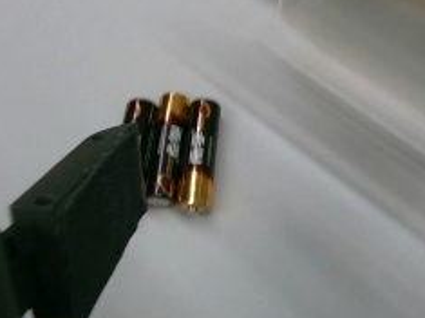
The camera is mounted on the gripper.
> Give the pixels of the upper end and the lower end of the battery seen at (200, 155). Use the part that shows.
(207, 98) and (193, 212)
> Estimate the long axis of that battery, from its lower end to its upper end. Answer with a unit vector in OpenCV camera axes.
x=0.09, y=-0.92, z=0.37
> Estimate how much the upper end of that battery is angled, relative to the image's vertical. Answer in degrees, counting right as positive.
7
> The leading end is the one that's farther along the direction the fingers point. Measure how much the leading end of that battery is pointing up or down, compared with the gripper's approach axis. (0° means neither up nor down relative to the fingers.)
up by 45°
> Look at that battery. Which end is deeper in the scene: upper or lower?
upper
